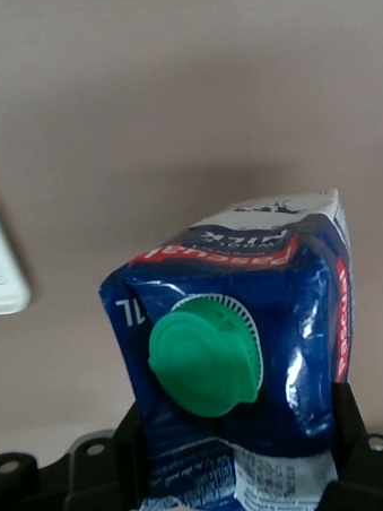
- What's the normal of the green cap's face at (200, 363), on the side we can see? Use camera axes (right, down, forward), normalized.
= (-0.40, 0.39, -0.83)
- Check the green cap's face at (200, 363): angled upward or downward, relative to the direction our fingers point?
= Down.
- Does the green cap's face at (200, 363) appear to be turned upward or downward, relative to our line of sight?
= Down.
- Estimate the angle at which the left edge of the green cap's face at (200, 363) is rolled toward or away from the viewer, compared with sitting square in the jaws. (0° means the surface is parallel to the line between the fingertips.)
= 14° away.
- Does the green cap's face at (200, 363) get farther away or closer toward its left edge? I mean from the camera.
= Farther away.
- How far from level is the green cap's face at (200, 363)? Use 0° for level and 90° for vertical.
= 13°.
